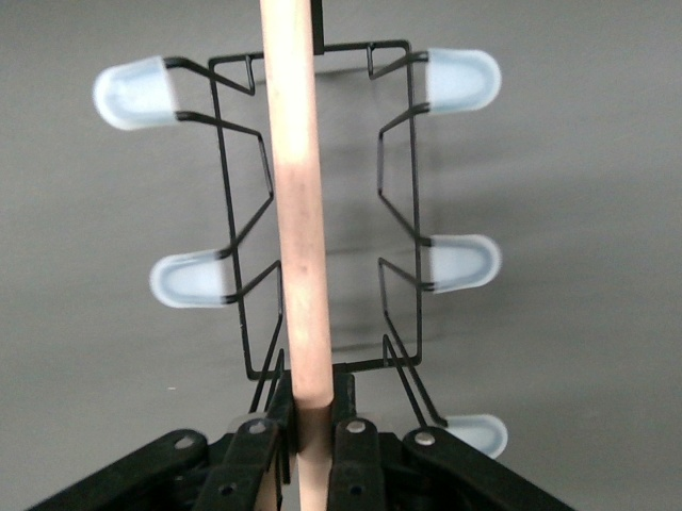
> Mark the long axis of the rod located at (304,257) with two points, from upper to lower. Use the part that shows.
(287,0) and (321,510)
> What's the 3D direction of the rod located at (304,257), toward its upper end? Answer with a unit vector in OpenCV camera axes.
(-0.04, -0.97, -0.22)
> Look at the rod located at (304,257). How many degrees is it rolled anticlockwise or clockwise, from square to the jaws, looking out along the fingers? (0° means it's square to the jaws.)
1° anticlockwise
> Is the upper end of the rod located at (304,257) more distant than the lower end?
No
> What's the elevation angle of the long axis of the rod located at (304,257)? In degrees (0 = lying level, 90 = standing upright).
2°
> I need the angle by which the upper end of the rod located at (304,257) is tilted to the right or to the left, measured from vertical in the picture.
4° left
